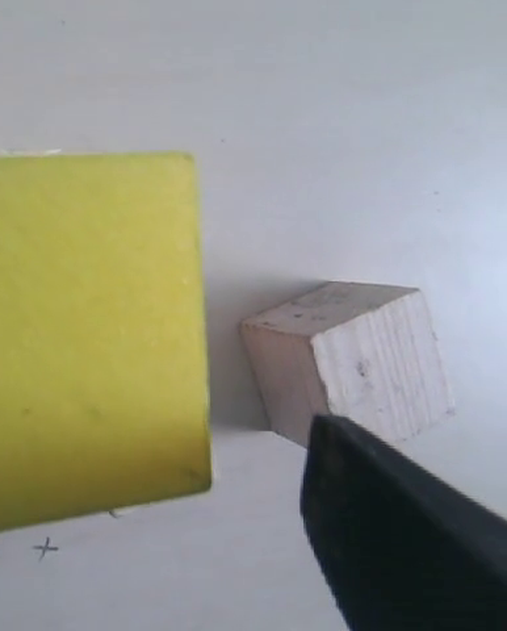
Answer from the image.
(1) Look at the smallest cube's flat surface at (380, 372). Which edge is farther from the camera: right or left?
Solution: right
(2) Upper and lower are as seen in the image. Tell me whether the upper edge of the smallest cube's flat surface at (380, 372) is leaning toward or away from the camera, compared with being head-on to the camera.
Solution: toward
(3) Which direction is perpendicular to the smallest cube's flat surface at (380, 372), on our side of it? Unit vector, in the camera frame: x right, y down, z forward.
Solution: [0.49, 0.09, -0.87]
